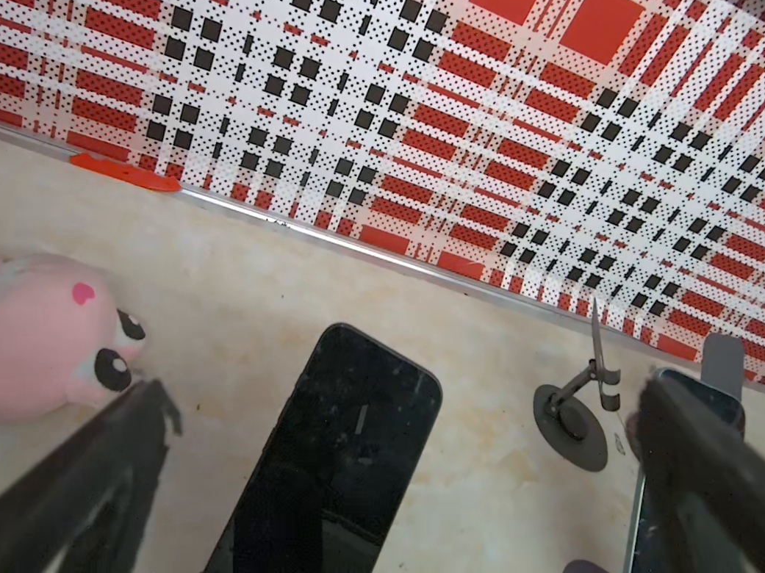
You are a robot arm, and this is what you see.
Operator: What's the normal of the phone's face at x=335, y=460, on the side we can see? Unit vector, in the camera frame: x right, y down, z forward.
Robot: [0.10, 0.04, -0.99]
